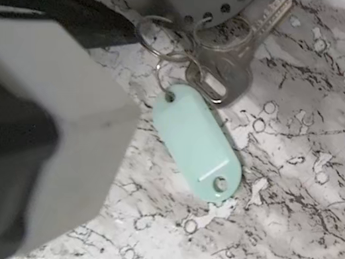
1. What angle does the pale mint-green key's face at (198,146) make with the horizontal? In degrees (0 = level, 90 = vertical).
6°
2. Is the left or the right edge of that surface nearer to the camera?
the right edge
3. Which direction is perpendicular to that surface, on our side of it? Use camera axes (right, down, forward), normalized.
(-0.39, -0.11, -0.91)
